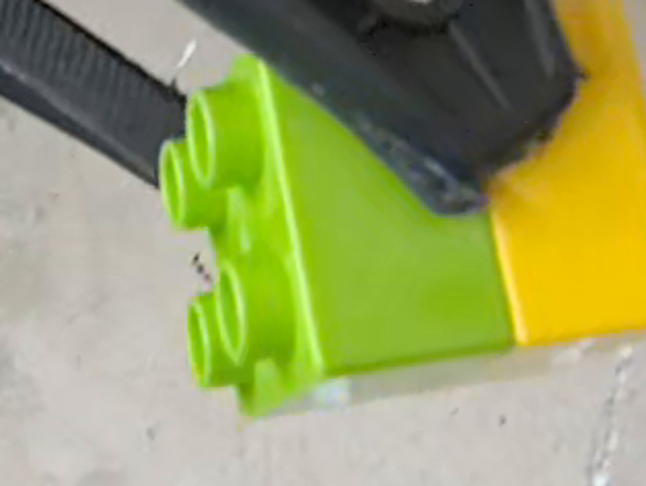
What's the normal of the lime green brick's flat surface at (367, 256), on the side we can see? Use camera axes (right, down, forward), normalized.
x=0.20, y=-0.24, z=-0.95
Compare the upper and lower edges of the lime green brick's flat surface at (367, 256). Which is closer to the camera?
lower
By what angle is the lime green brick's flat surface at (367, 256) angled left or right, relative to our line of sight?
14 degrees right
